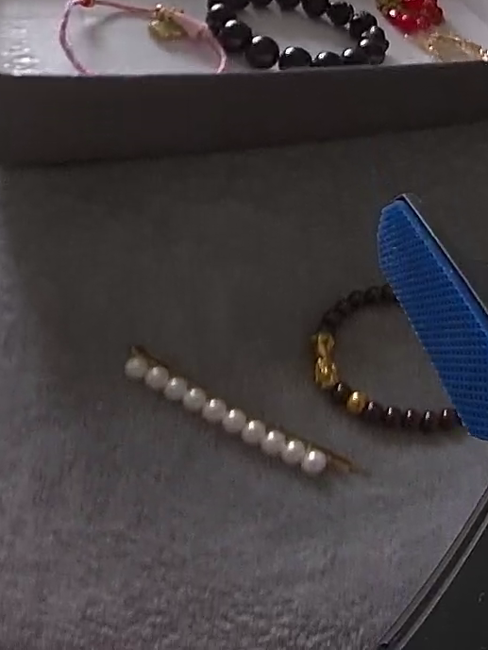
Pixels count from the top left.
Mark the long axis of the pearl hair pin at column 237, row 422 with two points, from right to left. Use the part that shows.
column 353, row 479 and column 125, row 357
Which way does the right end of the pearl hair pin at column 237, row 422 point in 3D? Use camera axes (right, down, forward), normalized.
x=0.87, y=0.48, z=-0.12
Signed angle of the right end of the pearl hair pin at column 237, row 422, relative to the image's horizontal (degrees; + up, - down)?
-28
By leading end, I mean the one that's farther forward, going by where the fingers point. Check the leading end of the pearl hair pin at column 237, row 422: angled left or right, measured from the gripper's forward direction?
left
